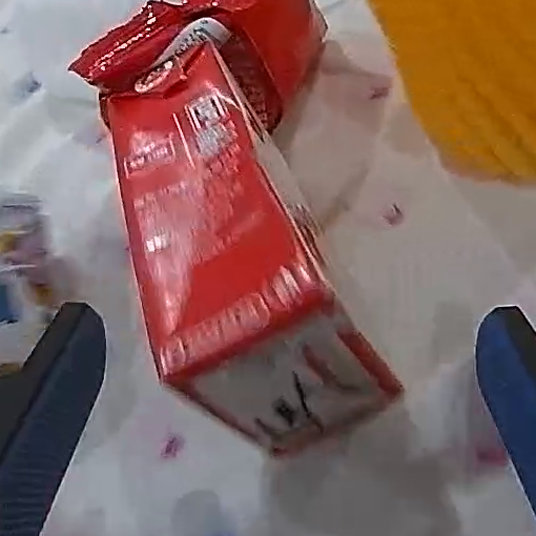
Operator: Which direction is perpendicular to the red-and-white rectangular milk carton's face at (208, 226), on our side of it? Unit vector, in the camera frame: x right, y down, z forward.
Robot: x=-0.36, y=-0.52, z=-0.78
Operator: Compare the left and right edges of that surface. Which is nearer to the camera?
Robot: The right edge.
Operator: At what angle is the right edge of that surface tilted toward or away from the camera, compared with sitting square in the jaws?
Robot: Toward the camera by 20 degrees.
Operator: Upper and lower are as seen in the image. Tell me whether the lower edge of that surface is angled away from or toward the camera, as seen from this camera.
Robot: Toward the camera.
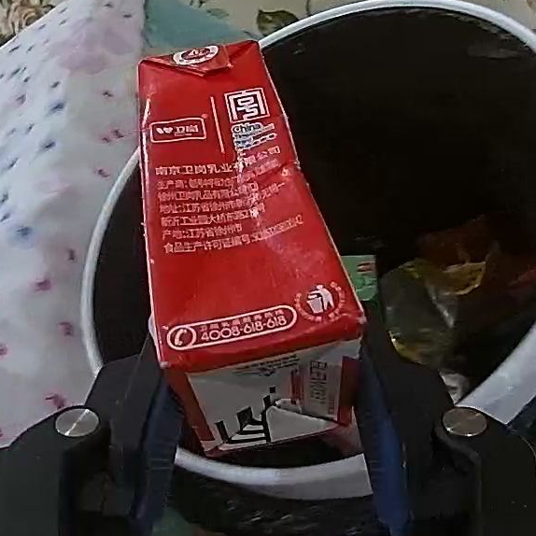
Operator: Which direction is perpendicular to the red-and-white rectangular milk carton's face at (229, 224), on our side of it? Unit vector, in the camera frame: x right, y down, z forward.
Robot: x=-0.05, y=-0.58, z=-0.81
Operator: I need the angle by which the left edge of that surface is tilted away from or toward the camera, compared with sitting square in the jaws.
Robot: Away from the camera by 3 degrees.
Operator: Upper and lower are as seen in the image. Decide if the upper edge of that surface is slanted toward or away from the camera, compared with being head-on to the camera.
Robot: Away from the camera.
